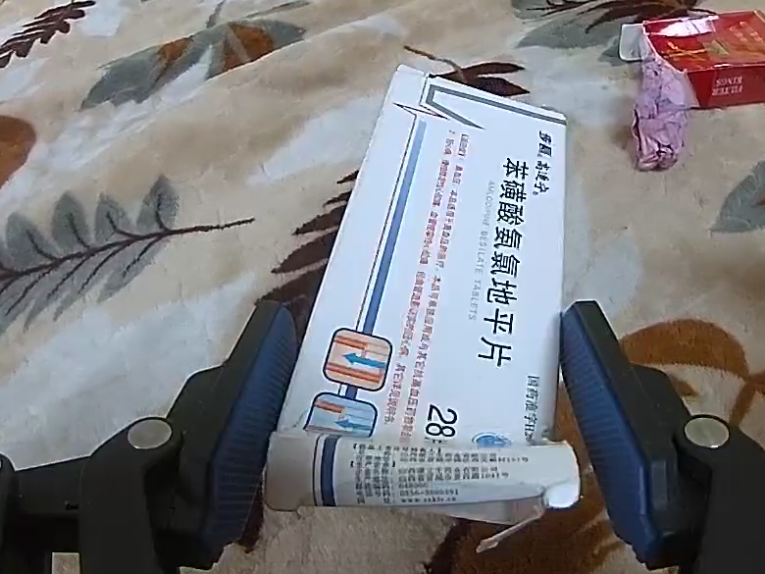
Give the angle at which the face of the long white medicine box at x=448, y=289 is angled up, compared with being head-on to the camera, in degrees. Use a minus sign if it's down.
32
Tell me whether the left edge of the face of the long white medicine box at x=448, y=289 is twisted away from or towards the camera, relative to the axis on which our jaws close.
Towards the camera.
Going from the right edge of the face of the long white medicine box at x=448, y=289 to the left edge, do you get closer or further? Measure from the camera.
Closer.
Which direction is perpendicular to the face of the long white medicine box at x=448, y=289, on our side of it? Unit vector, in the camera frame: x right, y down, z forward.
x=0.11, y=-0.52, z=-0.85
